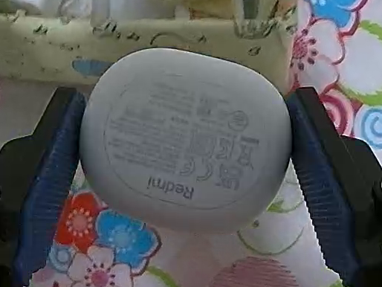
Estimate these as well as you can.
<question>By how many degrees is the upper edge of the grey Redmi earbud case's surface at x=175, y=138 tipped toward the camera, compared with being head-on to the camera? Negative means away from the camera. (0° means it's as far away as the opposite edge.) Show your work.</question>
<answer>Normal (right, down, forward): [-0.07, -0.02, -1.00]
Result: -2</answer>
